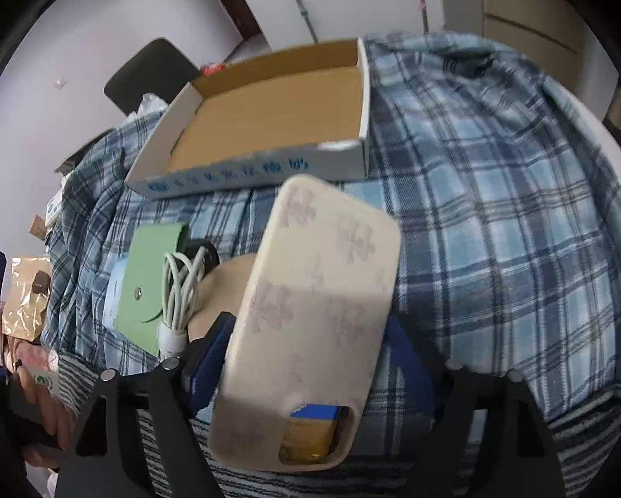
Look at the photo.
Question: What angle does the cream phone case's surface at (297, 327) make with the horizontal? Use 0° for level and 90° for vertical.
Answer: 40°.

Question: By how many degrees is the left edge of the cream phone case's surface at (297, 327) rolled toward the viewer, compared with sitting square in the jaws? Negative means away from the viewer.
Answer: 22

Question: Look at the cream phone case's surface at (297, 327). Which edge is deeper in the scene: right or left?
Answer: Right.

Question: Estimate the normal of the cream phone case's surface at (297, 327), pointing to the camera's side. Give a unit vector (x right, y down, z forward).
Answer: [0.37, -0.16, -0.91]

